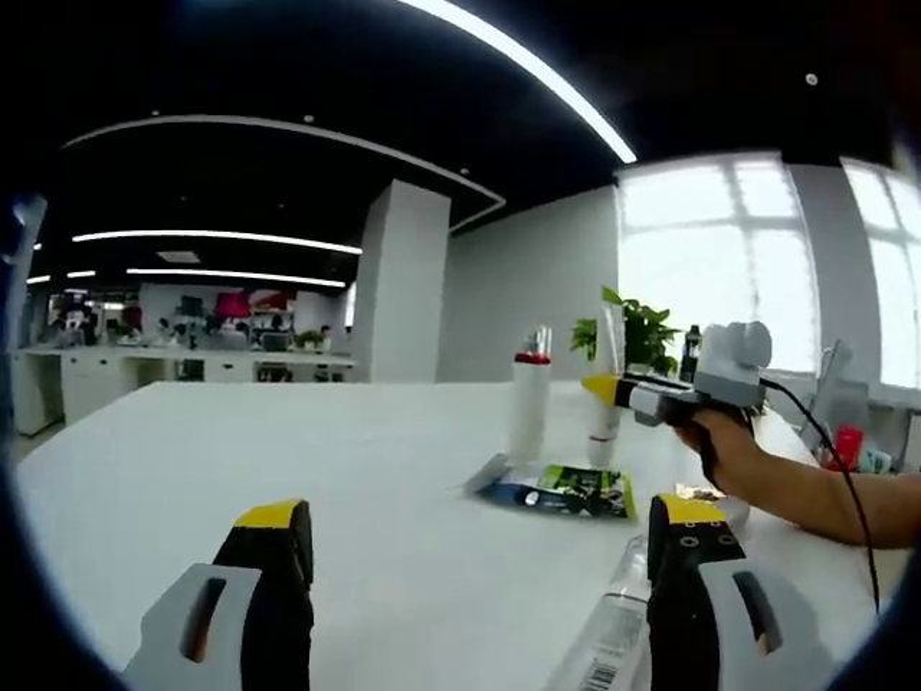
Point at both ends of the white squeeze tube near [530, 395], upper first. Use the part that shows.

[536, 326] and [522, 464]

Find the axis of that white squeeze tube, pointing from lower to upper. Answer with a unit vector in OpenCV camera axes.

(0.08, -1.00, 0.02)

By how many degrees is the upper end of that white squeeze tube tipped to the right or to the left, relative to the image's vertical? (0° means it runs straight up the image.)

To the right by 6 deg

